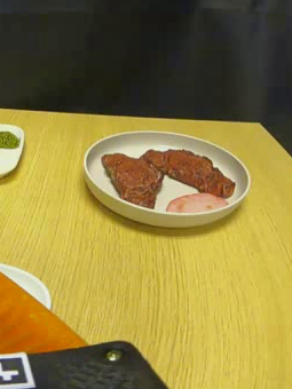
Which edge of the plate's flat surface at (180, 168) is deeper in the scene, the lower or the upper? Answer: Upper
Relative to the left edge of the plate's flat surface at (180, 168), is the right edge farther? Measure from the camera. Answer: Yes
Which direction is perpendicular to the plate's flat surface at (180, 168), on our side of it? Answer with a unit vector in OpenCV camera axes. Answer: (0.18, -0.80, -0.57)
